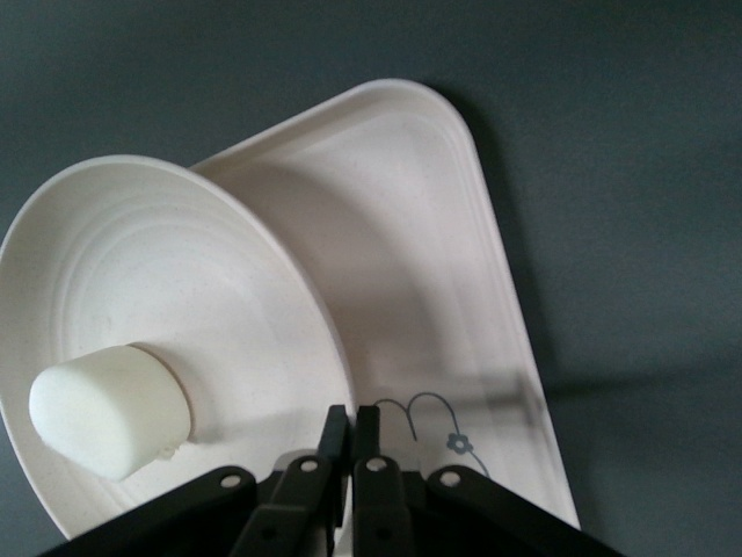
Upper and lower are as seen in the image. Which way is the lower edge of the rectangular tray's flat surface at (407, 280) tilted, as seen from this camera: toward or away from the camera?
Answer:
away from the camera
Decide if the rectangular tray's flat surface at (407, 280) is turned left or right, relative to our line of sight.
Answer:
left
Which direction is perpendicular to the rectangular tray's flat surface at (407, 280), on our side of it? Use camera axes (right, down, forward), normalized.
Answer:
[-0.40, 0.19, -0.90]
